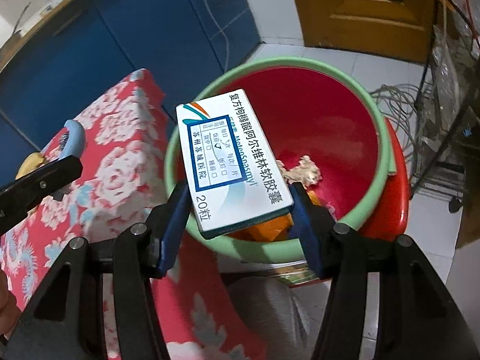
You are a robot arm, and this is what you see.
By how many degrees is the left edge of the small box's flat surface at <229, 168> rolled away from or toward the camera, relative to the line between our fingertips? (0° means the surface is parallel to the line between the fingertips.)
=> Away from the camera by 5 degrees.
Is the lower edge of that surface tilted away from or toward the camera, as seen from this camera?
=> Toward the camera.
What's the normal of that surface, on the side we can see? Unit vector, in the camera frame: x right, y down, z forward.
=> x=-0.08, y=-0.41, z=-0.91
